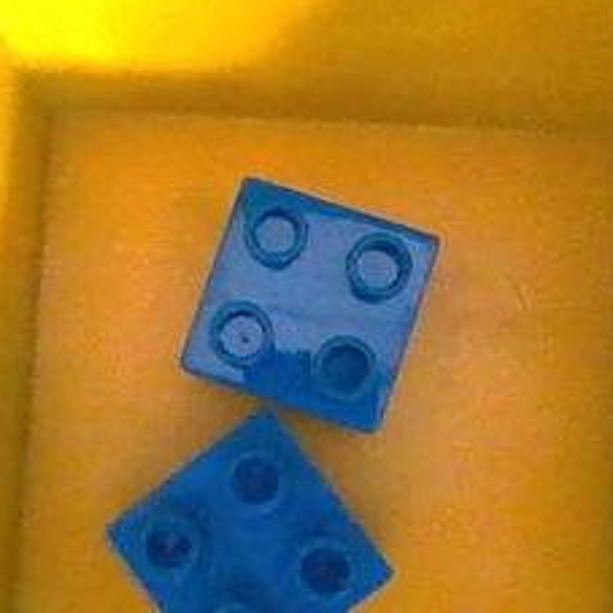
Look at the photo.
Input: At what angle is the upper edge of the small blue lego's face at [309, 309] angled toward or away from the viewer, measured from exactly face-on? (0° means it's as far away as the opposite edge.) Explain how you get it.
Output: Normal (right, down, forward): [0.04, -0.08, -1.00]
Result: 4° away
